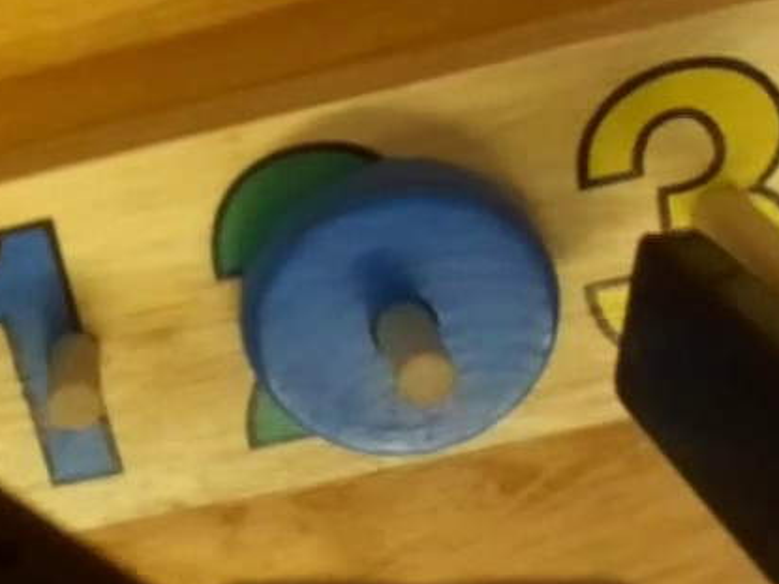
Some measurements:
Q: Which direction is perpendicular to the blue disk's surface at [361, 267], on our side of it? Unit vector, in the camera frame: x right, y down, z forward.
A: x=0.20, y=0.47, z=-0.86
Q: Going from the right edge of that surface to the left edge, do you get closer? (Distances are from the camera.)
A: Yes
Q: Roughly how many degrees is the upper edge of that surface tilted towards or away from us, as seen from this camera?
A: 28° towards us
